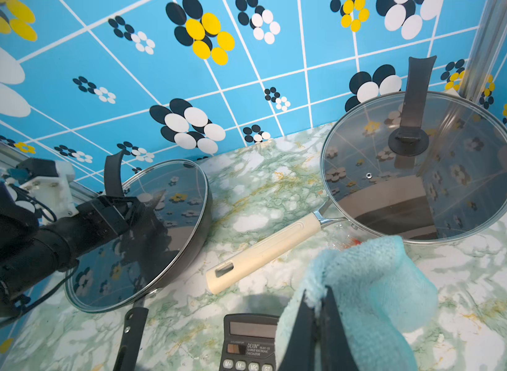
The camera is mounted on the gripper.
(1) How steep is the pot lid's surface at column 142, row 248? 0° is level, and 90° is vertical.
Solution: 1 degree.
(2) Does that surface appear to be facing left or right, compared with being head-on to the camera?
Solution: Left.
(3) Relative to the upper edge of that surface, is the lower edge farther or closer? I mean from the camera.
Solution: Closer.
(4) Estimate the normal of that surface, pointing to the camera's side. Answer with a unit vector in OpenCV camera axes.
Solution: x=-0.43, y=-0.58, z=-0.69
